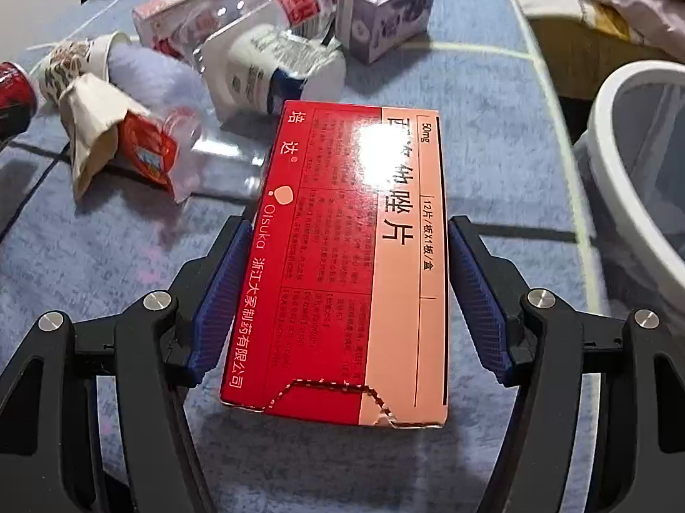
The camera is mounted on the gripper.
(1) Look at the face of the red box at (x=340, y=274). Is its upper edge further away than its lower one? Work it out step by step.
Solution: Normal (right, down, forward): x=-0.02, y=-0.40, z=-0.91
Result: yes
